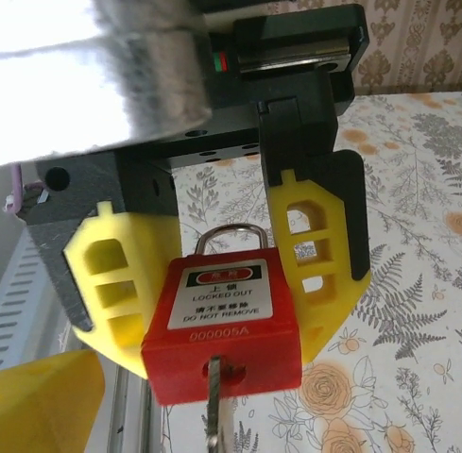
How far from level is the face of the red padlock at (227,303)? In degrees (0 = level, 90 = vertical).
17 degrees
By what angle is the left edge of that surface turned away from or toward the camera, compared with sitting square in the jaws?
away by 4 degrees
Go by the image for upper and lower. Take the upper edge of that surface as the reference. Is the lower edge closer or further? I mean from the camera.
closer
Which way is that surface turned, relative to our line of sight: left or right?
left
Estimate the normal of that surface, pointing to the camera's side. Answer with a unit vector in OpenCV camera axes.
[-0.14, -0.89, -0.43]
